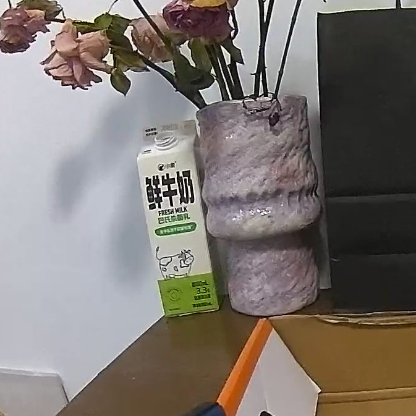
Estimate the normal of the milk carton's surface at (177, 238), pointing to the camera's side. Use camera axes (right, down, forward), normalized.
[-0.18, 0.12, -0.98]
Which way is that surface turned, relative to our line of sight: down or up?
down
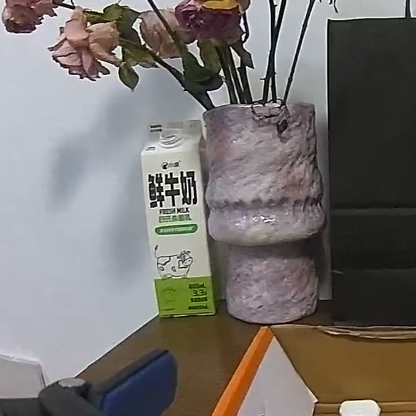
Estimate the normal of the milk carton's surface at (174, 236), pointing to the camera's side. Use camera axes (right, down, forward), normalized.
[-0.18, 0.11, -0.98]
